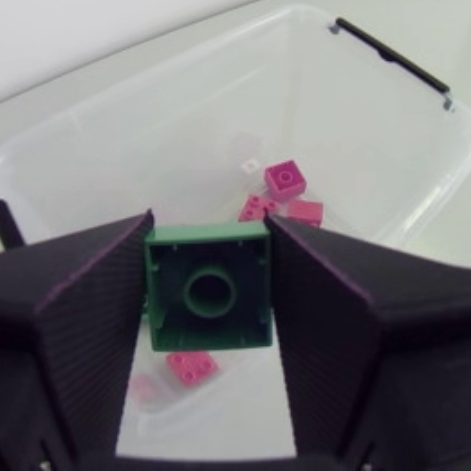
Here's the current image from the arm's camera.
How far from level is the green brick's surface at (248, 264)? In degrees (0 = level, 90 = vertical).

47°

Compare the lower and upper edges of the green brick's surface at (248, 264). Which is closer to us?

the upper edge

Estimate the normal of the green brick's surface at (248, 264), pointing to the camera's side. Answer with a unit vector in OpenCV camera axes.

(0.01, 0.34, -0.94)

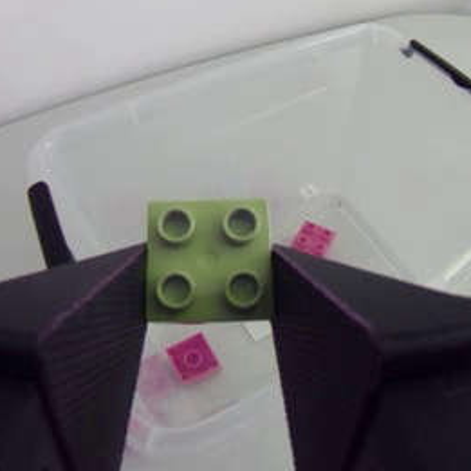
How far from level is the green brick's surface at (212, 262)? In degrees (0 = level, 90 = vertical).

24°

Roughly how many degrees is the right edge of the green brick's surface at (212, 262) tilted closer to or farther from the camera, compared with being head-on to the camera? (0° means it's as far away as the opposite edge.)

0°

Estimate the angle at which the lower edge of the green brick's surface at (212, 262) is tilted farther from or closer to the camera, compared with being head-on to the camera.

closer to the camera by 5°

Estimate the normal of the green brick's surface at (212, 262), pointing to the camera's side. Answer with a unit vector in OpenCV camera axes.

(0.06, -0.15, -0.99)

